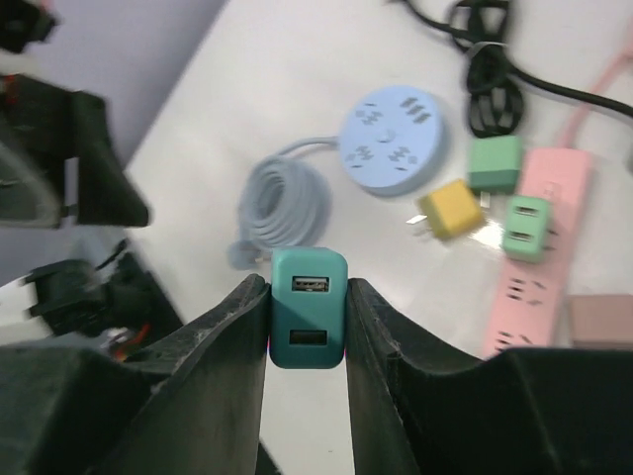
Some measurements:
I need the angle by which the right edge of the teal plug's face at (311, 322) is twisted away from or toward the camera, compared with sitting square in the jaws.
away by 2°
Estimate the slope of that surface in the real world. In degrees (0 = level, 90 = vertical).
37°
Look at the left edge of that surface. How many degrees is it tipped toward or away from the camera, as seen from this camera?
toward by 1°
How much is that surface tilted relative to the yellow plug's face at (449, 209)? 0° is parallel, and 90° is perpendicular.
36°
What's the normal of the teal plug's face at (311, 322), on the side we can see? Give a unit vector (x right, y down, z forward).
(0.04, 0.00, -1.00)
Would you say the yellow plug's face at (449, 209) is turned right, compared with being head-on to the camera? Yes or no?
no
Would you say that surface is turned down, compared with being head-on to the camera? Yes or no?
no
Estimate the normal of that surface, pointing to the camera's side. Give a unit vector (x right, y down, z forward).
(-0.51, -0.21, -0.83)
